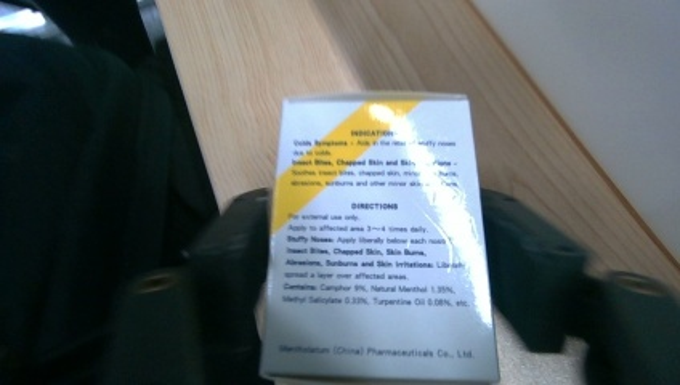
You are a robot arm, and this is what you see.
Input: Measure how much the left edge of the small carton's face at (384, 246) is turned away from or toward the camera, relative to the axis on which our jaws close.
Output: away by 3°
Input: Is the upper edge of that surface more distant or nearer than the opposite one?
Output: more distant
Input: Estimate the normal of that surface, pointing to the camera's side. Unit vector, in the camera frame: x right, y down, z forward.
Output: x=-0.05, y=-0.29, z=-0.95
